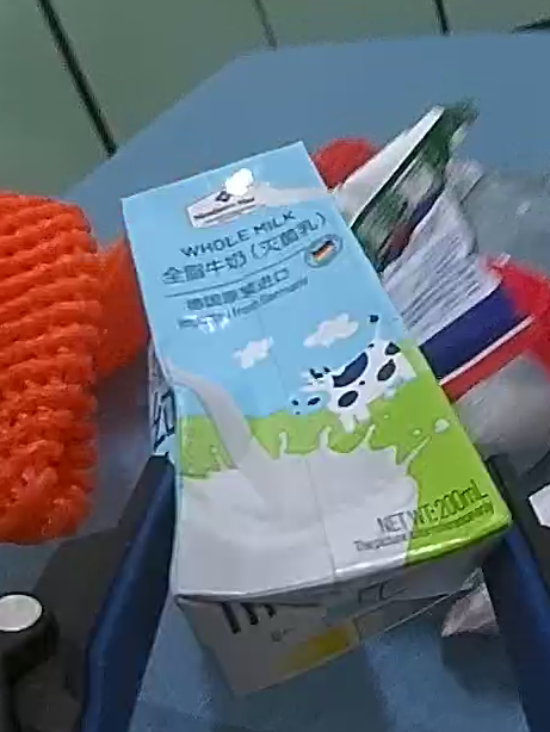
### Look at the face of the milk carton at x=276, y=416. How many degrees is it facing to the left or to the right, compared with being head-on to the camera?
13 degrees left

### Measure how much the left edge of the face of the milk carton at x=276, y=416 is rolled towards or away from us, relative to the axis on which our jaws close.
8 degrees away

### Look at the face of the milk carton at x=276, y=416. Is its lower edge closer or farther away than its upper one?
closer

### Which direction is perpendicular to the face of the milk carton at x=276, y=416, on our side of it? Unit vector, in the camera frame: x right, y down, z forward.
(-0.19, -0.56, -0.80)

